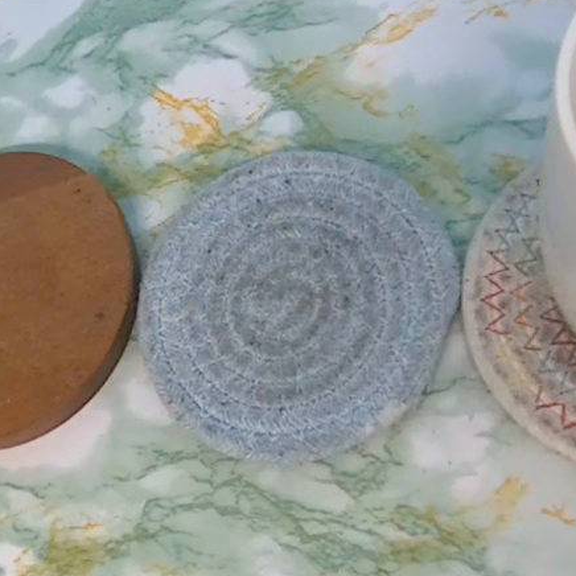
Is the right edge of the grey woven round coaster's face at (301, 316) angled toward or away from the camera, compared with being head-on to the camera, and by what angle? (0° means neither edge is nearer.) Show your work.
Normal (right, down, forward): [-0.12, -0.40, -0.91]
Result: 7 degrees toward
